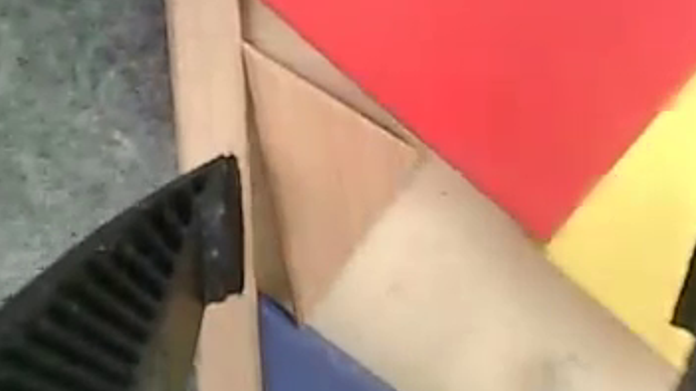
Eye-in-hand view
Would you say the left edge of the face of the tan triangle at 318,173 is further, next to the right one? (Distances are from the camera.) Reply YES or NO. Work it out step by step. Normal (right, down, forward): (0.28, 0.34, -0.90)
Result: NO
